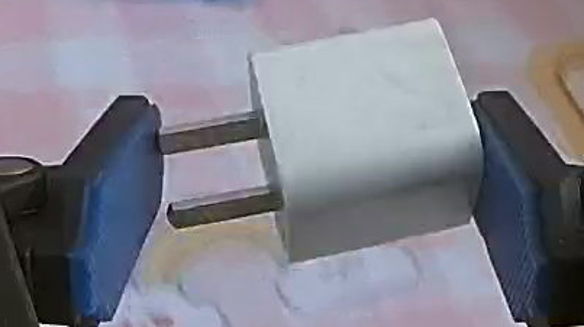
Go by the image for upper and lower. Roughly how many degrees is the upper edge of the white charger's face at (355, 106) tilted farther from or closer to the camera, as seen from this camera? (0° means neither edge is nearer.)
38° farther from the camera.

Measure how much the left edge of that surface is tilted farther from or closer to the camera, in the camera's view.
3° farther from the camera.

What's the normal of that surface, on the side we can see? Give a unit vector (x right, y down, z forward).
x=-0.08, y=-0.57, z=-0.82

